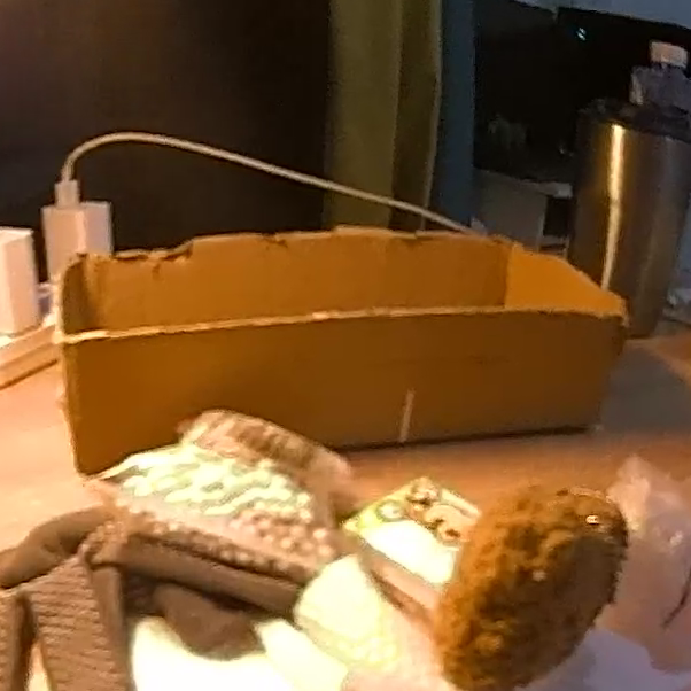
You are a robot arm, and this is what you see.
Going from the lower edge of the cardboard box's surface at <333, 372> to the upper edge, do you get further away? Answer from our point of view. No
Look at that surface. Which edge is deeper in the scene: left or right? Right
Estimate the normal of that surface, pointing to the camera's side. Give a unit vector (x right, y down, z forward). x=0.27, y=0.51, z=-0.82
